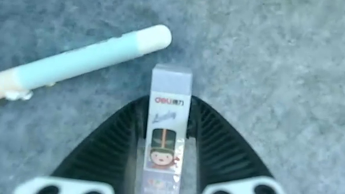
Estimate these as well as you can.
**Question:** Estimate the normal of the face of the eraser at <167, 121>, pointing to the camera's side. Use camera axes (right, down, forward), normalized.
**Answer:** [-0.03, 0.28, -0.96]

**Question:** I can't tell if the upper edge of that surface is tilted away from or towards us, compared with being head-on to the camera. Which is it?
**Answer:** Towards us

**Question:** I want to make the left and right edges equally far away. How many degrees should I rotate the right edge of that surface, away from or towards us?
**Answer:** Turn it away from us by 3°

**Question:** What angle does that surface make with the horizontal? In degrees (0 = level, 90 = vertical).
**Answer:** 3°

